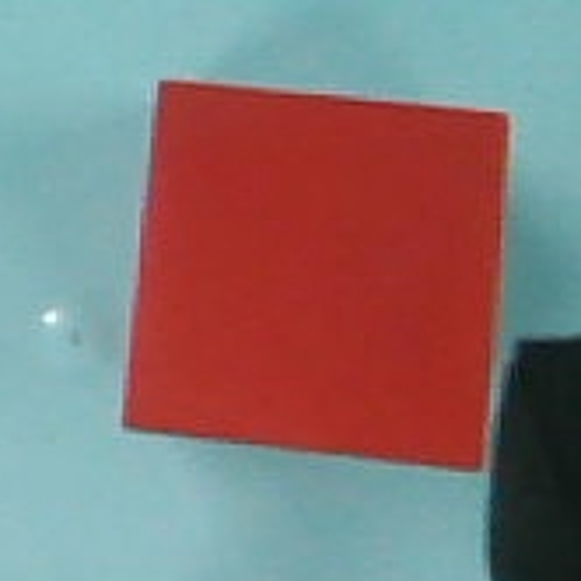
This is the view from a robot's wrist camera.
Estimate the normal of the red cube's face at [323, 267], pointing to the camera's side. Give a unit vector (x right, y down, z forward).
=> x=0.06, y=-0.07, z=-1.00
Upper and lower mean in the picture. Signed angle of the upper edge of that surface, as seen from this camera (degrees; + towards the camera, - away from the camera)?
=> -5
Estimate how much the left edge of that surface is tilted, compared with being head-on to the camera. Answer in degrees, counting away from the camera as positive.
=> -5
